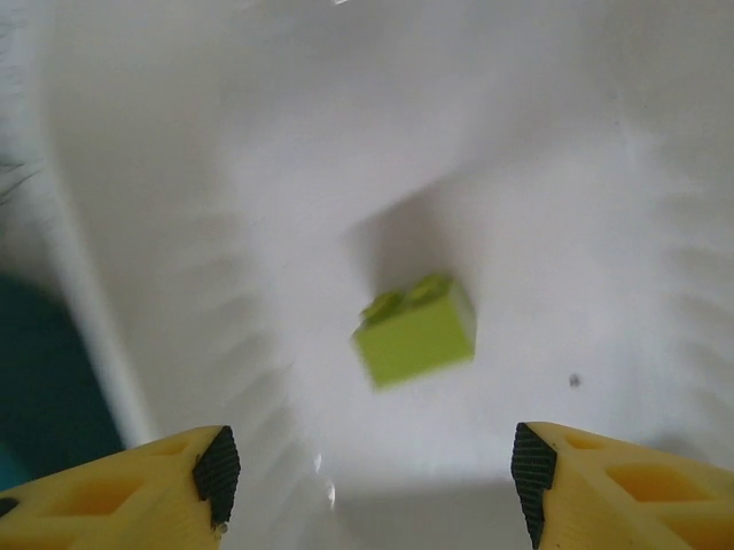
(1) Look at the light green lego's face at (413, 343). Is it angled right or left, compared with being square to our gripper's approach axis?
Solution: left
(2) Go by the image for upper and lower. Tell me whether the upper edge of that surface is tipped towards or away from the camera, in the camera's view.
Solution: towards
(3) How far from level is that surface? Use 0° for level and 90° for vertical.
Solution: 4 degrees
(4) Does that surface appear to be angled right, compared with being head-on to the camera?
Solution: no
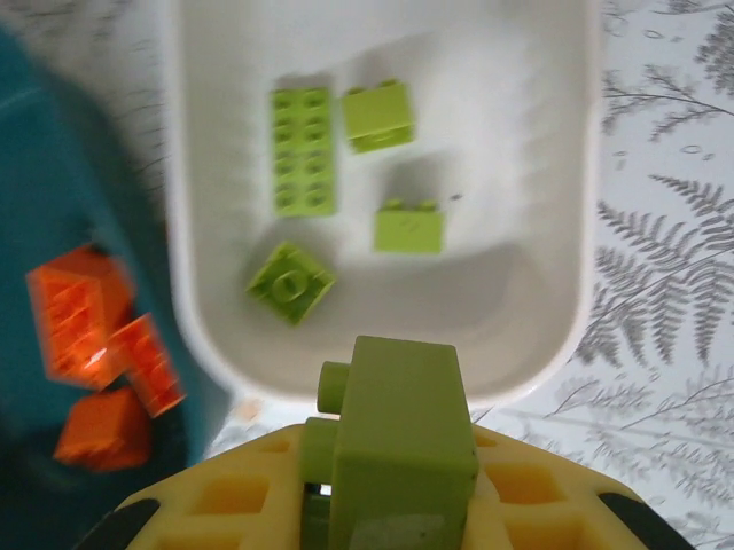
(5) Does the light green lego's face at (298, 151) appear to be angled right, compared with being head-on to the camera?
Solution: no
